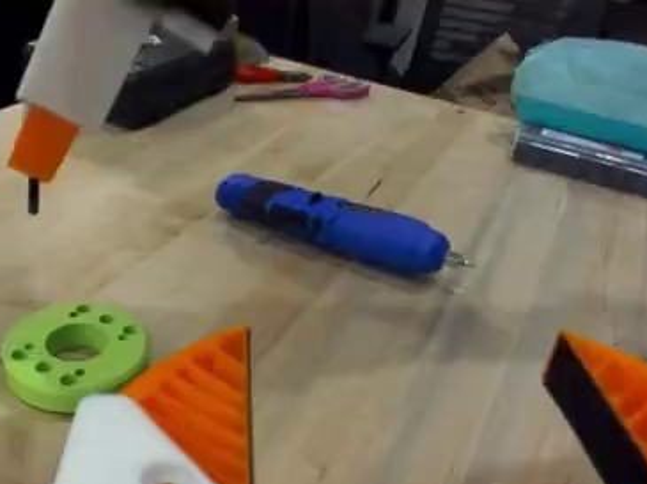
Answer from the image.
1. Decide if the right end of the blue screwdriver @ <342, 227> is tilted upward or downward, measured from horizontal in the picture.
downward
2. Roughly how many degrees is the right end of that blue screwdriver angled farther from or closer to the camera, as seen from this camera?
closer to the camera by 15°
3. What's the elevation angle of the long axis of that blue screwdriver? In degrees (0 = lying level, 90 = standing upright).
1°
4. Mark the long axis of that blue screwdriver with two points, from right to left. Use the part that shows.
<471, 268> and <218, 187>
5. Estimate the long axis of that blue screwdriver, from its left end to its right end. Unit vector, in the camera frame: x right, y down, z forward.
(0.91, 0.31, -0.27)
